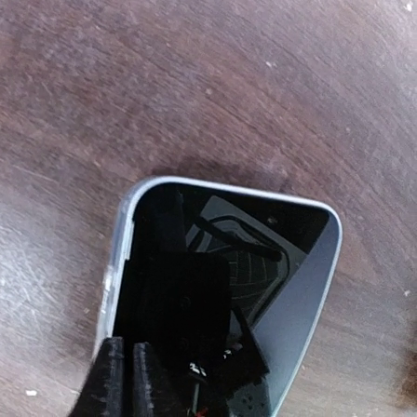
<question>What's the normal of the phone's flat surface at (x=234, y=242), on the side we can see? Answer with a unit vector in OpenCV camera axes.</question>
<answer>(0.40, 0.06, -0.91)</answer>
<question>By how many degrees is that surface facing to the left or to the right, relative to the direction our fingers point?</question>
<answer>Right by 10 degrees</answer>
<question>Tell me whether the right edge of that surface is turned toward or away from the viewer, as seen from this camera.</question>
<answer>Away</answer>
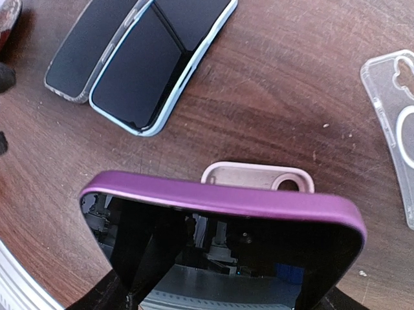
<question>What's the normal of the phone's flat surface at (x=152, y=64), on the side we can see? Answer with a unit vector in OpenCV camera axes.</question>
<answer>(-0.18, -0.10, -0.98)</answer>
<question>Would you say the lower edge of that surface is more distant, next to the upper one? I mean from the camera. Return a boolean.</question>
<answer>False</answer>
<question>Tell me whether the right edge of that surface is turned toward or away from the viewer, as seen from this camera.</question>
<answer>Toward</answer>
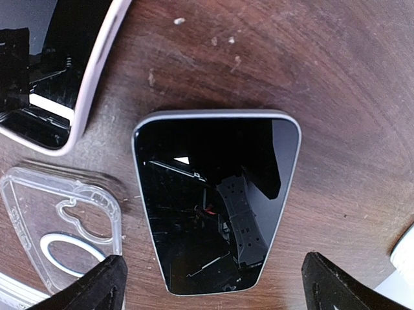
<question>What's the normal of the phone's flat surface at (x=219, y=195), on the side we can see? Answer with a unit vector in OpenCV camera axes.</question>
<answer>(0.12, 0.48, -0.87)</answer>
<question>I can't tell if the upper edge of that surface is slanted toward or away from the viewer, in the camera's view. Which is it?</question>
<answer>Toward</answer>
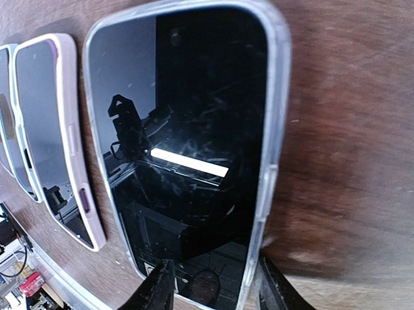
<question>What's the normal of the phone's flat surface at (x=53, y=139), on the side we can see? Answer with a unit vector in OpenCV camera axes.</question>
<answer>(-0.42, 0.37, -0.83)</answer>
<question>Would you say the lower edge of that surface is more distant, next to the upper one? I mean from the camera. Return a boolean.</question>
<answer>True</answer>
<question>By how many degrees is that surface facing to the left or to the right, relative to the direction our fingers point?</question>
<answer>Left by 24 degrees</answer>
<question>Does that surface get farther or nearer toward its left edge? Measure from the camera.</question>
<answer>Farther</answer>
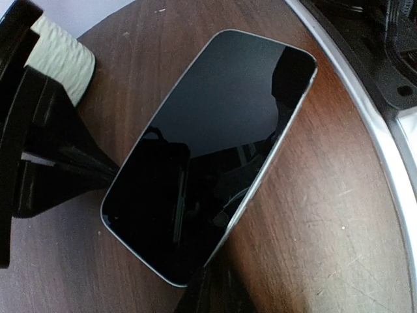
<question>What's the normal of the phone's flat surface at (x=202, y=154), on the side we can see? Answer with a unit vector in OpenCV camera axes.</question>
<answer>(-0.33, -0.31, -0.89)</answer>
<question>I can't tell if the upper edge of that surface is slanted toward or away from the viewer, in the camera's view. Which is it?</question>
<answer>Away</answer>
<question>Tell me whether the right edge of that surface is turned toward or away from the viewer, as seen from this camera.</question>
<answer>Toward</answer>
